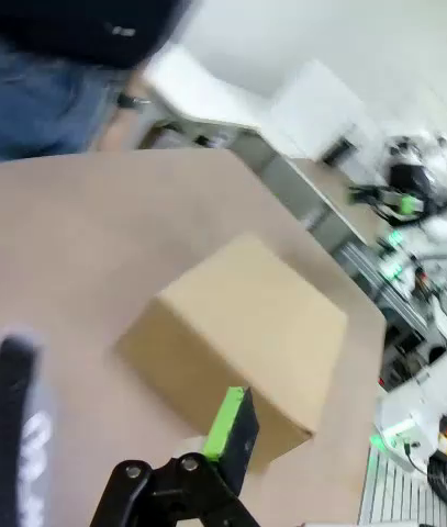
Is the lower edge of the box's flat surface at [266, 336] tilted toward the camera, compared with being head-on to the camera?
Yes
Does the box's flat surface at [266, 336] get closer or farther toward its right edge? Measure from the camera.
Farther
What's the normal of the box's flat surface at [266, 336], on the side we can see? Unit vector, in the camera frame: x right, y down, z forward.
[0.60, -0.63, -0.49]
